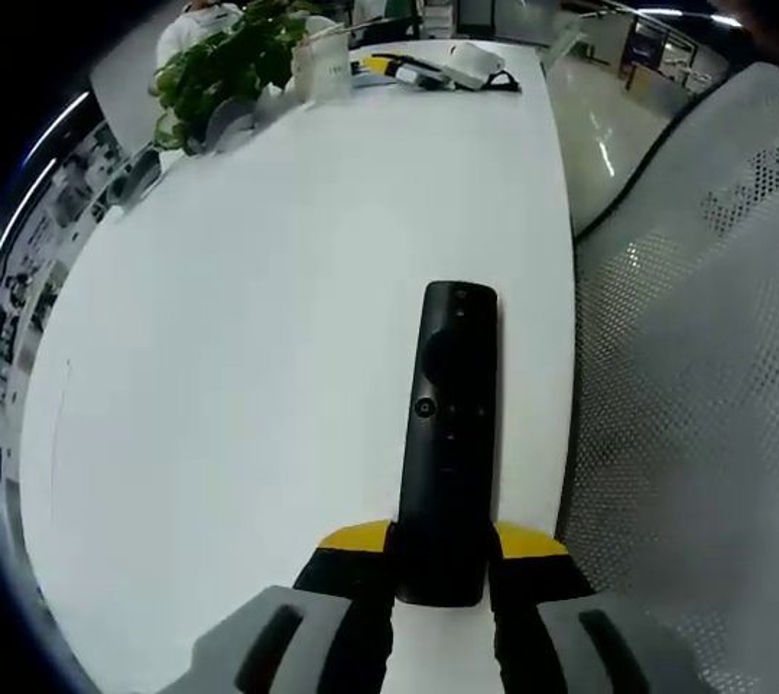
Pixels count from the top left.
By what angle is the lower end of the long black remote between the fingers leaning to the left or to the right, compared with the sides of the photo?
To the left by 4 degrees.
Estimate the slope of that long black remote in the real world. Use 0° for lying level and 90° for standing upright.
1 degree.
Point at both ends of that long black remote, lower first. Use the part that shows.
<439, 606> and <461, 282>
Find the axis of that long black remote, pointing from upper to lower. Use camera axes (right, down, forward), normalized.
(-0.14, 0.91, -0.39)
